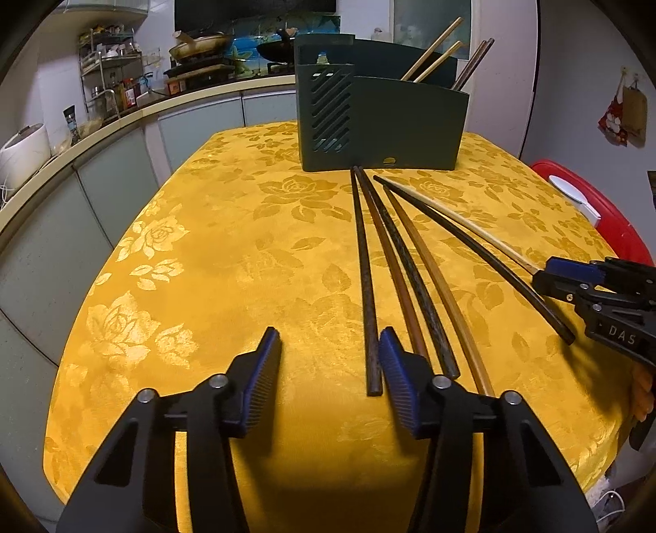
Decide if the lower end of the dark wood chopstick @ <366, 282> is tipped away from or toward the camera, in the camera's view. toward the camera
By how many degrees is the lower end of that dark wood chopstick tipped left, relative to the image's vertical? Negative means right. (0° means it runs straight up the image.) -6
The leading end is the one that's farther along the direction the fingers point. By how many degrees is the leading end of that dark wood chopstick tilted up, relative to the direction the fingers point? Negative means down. 30
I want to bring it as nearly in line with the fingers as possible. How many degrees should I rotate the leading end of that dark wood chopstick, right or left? turn it left by 2°
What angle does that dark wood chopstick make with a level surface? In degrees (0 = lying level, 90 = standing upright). 1°
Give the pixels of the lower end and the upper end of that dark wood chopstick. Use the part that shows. <374, 396> and <352, 169>
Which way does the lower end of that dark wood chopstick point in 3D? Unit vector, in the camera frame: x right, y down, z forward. x=-0.03, y=0.69, z=-0.72
